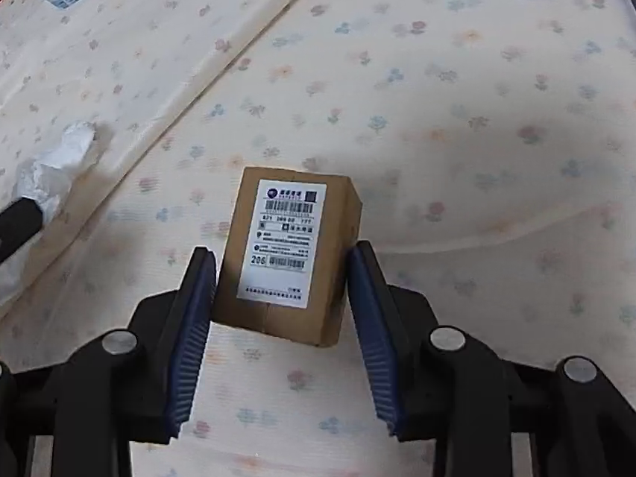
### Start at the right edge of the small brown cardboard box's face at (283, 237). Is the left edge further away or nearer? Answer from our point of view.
Further away

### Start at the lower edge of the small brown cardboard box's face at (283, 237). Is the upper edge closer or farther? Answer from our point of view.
Farther

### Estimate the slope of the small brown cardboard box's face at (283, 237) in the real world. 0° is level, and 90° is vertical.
3°

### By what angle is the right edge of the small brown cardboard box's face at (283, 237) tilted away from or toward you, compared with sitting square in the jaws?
22° toward

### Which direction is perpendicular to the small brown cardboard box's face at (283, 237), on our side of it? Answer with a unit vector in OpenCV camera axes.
x=-0.30, y=-0.30, z=-0.90

